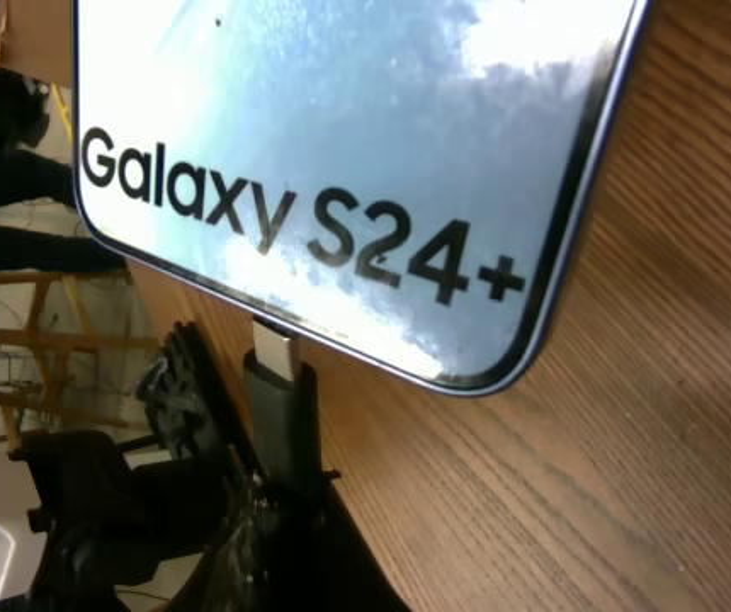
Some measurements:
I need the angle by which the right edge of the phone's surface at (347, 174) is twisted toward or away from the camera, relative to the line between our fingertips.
Toward by 32 deg.
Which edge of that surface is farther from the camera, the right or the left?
Left.
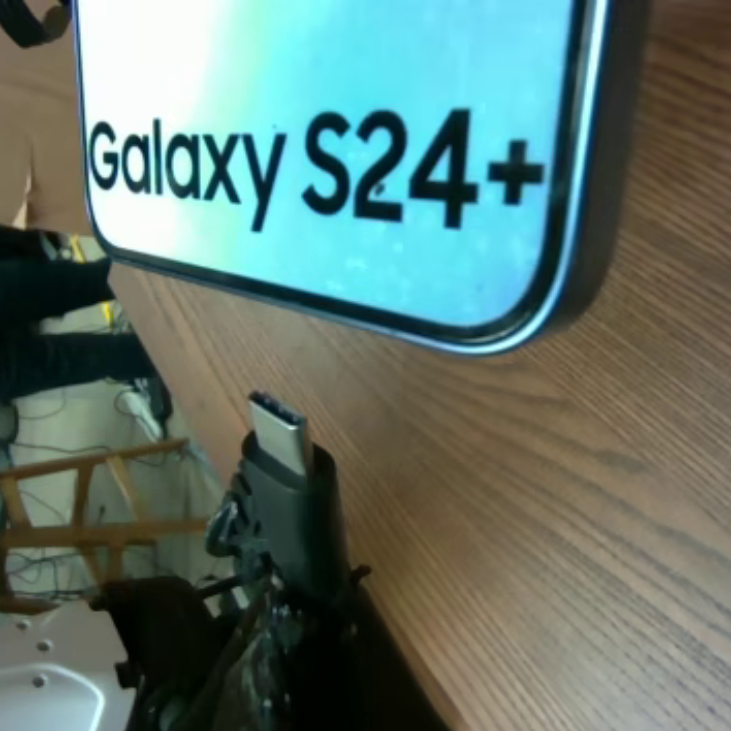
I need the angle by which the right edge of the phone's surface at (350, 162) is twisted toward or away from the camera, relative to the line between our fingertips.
Toward by 46 deg.
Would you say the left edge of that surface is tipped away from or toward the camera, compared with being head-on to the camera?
Away.
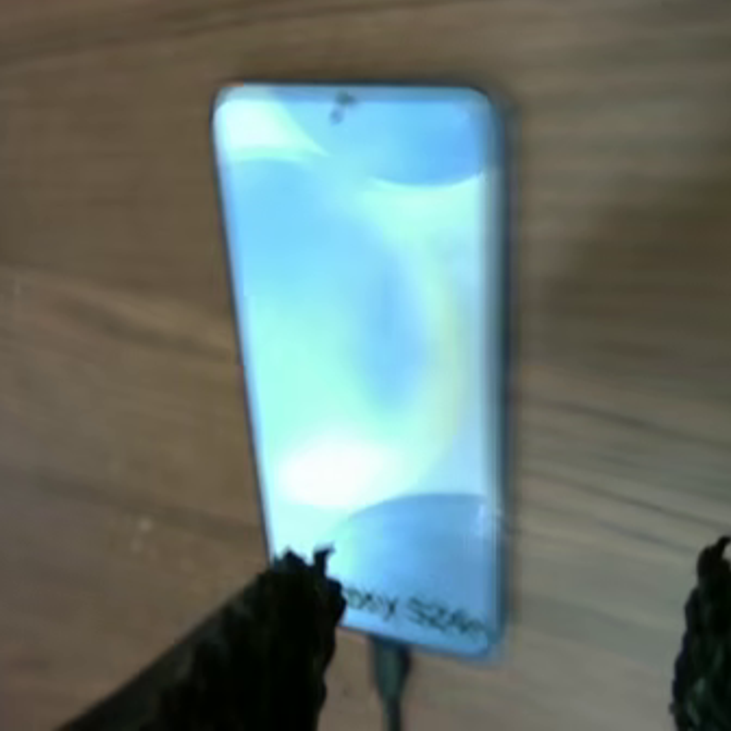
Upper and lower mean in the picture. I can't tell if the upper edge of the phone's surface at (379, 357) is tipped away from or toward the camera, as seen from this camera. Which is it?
Toward.
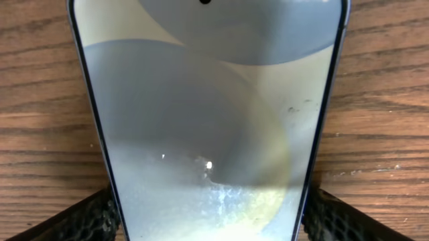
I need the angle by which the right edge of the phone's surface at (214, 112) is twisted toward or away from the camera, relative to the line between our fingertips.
Away by 1 deg.
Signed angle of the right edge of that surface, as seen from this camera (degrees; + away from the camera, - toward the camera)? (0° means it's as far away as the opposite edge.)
0
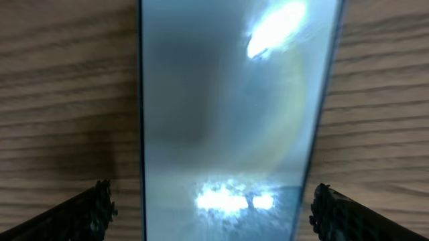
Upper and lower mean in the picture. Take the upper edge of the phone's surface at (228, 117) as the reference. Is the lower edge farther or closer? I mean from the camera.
Farther.
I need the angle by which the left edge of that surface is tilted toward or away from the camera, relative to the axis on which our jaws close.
Toward by 2 deg.
